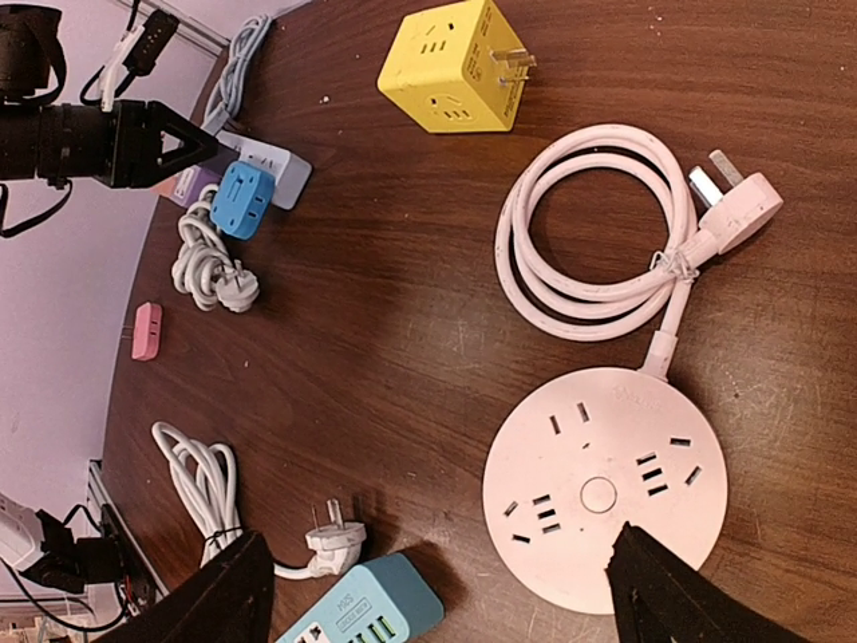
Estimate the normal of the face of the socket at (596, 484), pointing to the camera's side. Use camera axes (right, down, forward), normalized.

(-0.56, -0.20, -0.80)

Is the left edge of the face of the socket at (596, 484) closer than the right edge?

Nope.

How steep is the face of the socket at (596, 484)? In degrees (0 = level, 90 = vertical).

1 degree.

